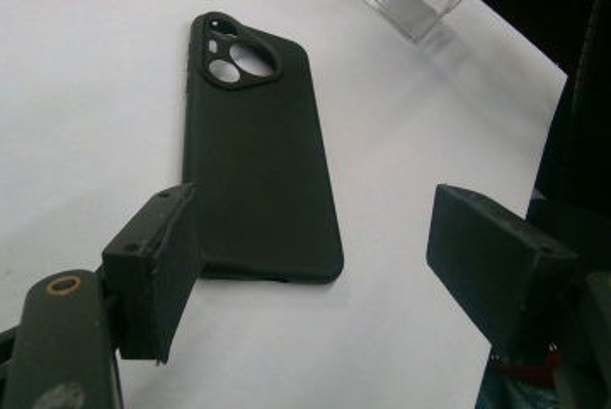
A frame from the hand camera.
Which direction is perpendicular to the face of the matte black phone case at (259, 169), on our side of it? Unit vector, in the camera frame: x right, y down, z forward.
x=0.46, y=-0.46, z=-0.76
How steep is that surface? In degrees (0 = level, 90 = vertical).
1°
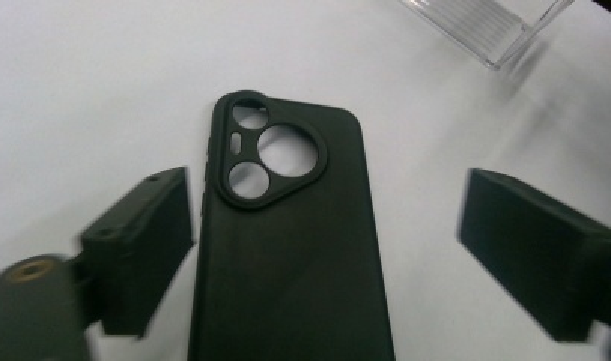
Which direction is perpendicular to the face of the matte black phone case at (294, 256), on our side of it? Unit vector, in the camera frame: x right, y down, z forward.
x=0.29, y=-0.43, z=-0.85
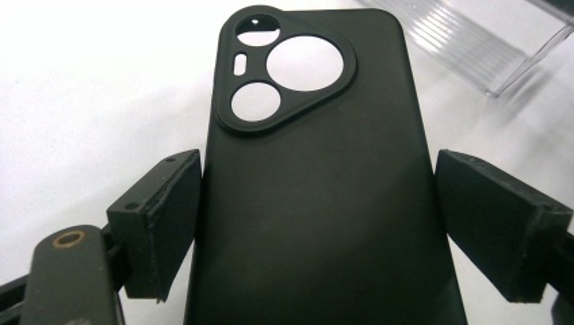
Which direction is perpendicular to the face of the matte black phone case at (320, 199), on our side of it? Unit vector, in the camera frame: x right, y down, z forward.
x=-0.01, y=-0.41, z=-0.91
